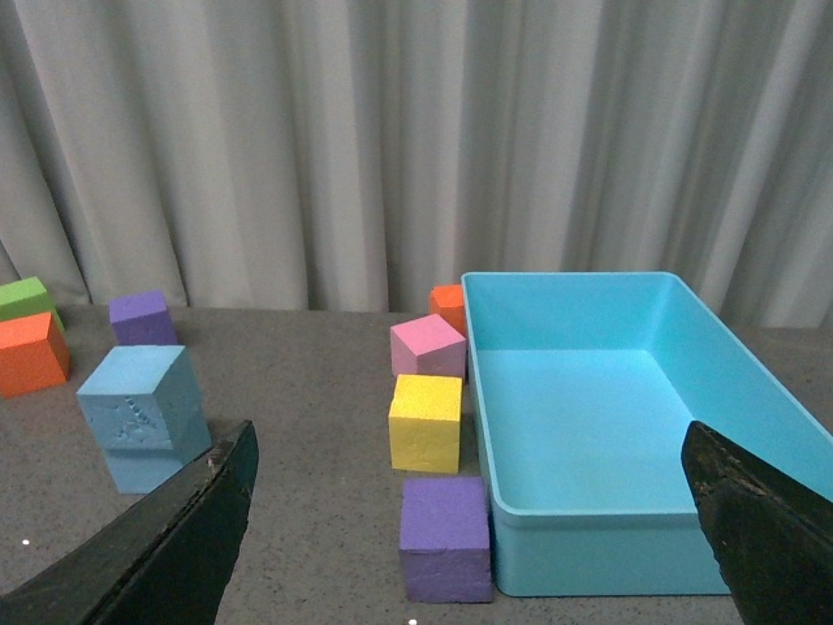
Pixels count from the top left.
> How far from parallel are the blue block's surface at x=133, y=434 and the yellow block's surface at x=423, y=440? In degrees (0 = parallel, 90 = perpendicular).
8 deg
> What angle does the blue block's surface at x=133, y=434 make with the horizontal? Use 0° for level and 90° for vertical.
88 deg
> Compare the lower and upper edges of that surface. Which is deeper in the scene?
Lower
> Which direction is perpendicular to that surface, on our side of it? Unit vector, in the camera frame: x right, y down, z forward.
x=0.01, y=0.52, z=-0.85
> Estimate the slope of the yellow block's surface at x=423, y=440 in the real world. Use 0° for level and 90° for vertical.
88 deg
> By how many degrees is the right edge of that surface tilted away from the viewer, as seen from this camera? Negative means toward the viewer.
-9
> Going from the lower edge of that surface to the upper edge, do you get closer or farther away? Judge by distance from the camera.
Closer
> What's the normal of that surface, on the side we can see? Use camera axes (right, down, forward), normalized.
x=-0.12, y=0.52, z=-0.85
